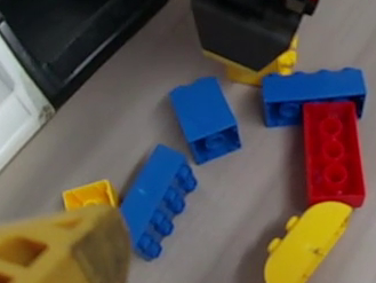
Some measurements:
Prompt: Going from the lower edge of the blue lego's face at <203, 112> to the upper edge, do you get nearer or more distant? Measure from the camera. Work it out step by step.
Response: Normal (right, down, forward): (-0.23, -0.46, -0.86)
Result: More distant

